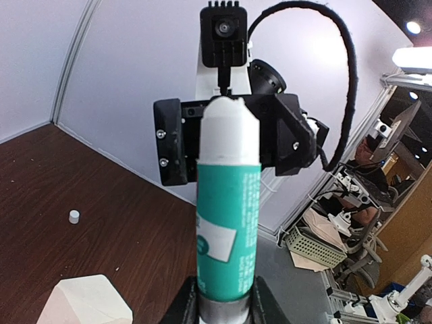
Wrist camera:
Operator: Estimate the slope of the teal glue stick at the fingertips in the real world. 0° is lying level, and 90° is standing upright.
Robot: 57 degrees
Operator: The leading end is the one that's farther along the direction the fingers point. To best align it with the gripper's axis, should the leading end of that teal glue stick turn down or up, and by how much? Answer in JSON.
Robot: {"turn": "down", "degrees": 70}
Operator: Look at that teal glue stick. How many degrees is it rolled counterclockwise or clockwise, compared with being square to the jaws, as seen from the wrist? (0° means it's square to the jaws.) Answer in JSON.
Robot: {"direction": "clockwise", "degrees": 3}
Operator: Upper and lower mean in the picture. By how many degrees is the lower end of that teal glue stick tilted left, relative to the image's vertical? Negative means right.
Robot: 3
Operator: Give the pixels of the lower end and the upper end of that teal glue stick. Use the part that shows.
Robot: (222,302) and (233,97)
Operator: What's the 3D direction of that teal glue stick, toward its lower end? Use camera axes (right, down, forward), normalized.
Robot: (-0.04, 1.00, 0.05)
